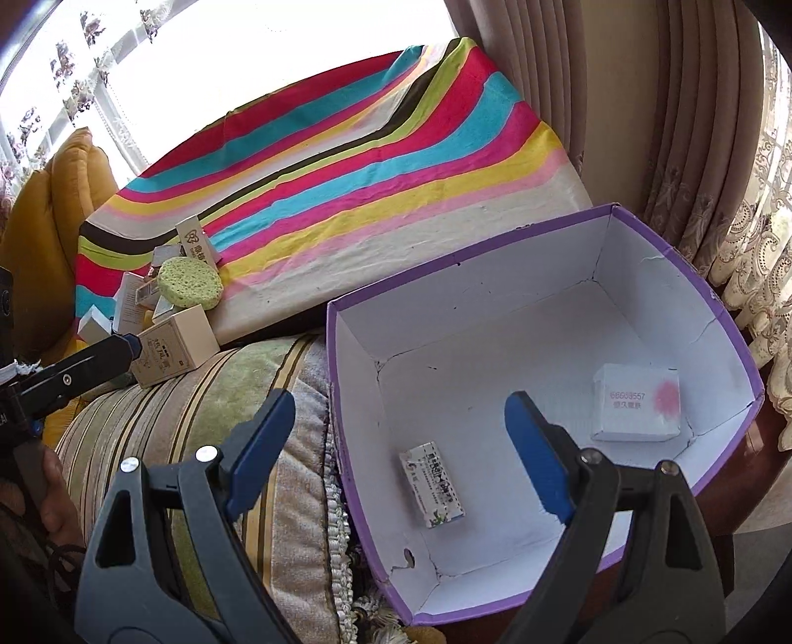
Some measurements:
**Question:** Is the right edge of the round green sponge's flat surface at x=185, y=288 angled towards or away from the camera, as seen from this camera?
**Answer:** away

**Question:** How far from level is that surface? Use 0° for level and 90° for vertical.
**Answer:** 56°

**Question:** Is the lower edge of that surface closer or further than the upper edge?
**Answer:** closer

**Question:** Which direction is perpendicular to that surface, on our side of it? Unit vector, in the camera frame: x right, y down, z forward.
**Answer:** [0.59, -0.72, -0.37]

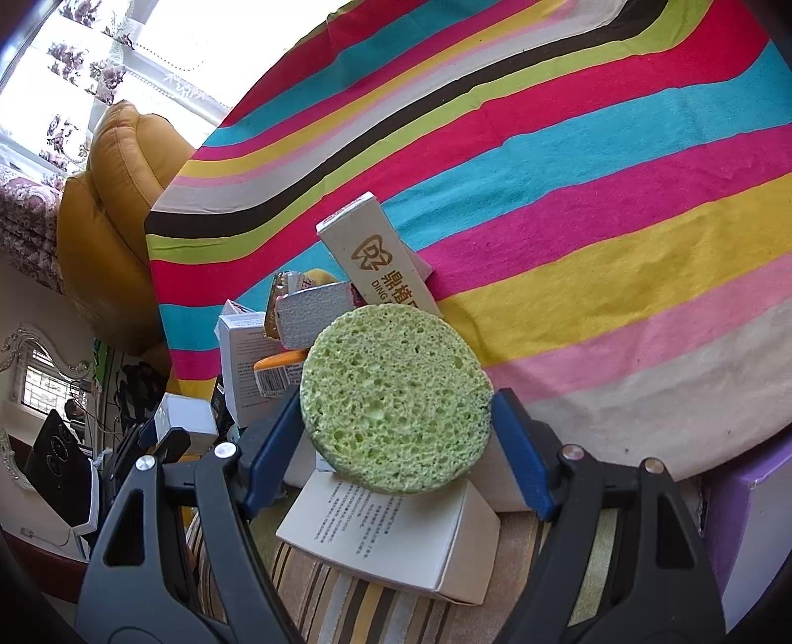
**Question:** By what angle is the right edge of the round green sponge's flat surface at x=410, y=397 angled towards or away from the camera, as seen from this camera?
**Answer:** away by 16°

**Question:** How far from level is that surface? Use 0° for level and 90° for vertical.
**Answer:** 49°

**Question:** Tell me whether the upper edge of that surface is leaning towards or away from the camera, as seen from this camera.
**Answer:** away

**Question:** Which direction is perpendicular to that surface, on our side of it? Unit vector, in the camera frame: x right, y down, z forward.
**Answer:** [0.23, -0.48, -0.84]

